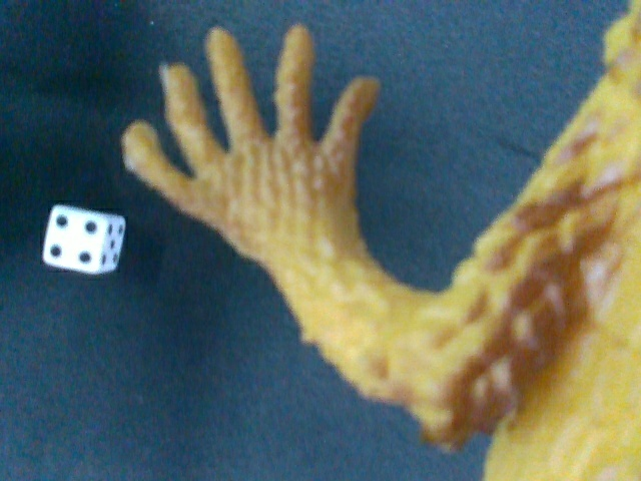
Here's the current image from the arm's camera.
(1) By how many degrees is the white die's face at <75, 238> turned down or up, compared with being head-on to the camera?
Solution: 0°
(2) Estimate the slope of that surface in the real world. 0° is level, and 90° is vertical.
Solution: 0°
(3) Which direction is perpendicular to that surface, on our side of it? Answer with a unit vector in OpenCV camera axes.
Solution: (-0.03, 0.00, -1.00)
